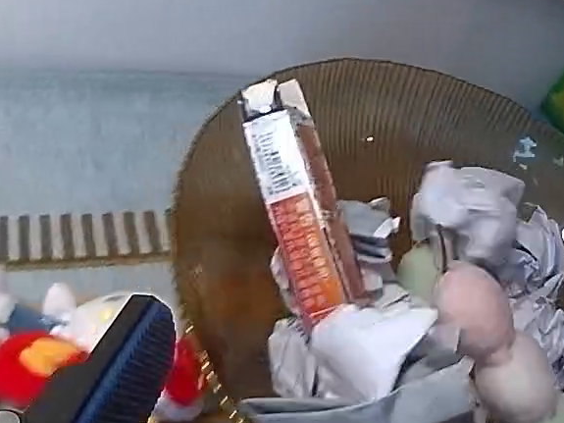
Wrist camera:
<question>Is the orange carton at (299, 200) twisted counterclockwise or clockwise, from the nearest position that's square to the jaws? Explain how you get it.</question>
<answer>Ends: upper (265, 81); lower (336, 319)
Axis, lower to upper (right, down, forward): [-0.26, -0.92, 0.27]
Fingers: [0.12, -0.37, 0.92]
Result: CCW</answer>
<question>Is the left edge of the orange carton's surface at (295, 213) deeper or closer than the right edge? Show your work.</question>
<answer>Normal (right, down, forward): [-0.20, -0.23, -0.95]
Result: deeper</answer>
